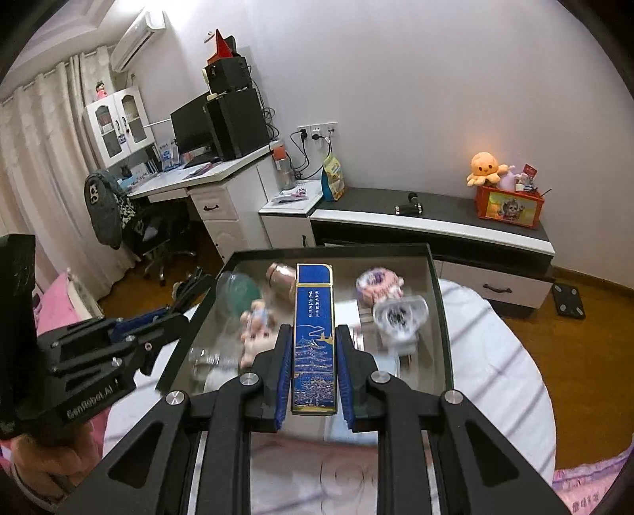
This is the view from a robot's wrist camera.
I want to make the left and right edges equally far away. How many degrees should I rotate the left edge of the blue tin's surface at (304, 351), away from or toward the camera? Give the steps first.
Normal (right, down, forward): (0.01, -0.65, -0.76)
Result: Turn it toward the camera by 2°
